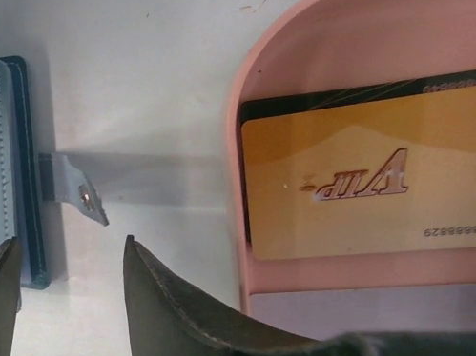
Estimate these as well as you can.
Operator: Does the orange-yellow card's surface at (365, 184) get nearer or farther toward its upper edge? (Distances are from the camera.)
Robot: nearer
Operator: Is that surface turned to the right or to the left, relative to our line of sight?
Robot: to the right
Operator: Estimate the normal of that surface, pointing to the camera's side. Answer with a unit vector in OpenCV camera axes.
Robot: [0.11, 0.21, -0.97]
